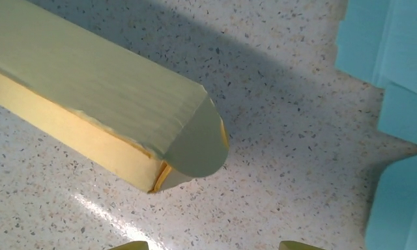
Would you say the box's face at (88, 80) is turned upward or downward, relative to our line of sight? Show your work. Normal (right, down, forward): [0.14, -0.60, -0.79]
Result: up
